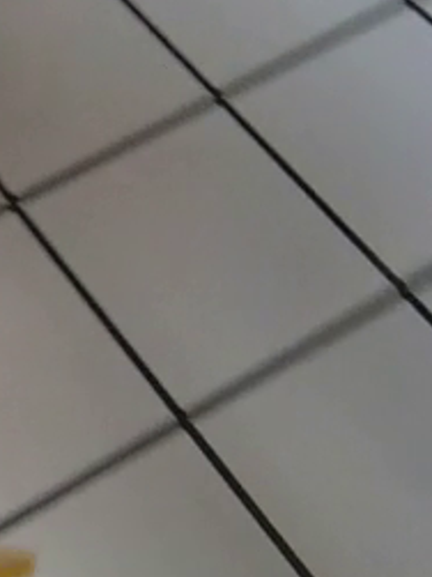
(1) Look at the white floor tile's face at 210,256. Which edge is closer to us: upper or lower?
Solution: the lower edge
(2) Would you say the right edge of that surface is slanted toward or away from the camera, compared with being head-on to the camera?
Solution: away from the camera
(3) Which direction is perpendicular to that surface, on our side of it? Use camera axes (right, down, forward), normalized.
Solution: [0.38, -0.45, -0.81]
